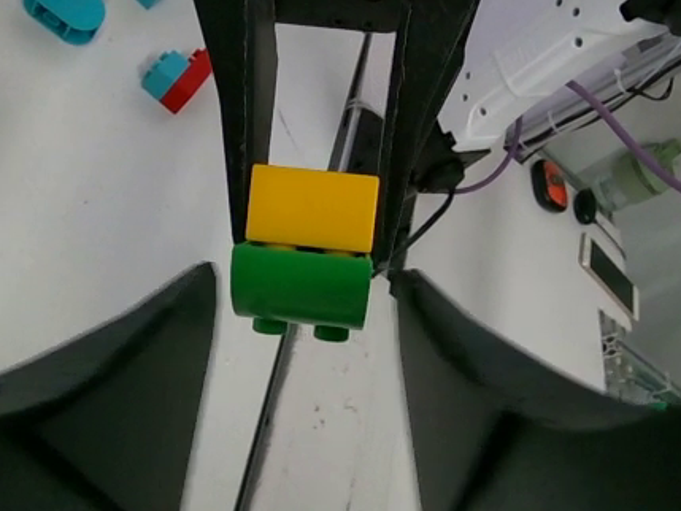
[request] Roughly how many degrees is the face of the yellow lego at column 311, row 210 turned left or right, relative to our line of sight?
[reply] 4° left
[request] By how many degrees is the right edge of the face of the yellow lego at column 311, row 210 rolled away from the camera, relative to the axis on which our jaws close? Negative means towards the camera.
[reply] -2
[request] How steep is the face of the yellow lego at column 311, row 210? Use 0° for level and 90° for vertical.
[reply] 51°
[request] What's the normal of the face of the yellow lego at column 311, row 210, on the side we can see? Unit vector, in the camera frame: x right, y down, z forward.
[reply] [-0.02, 0.11, -0.99]
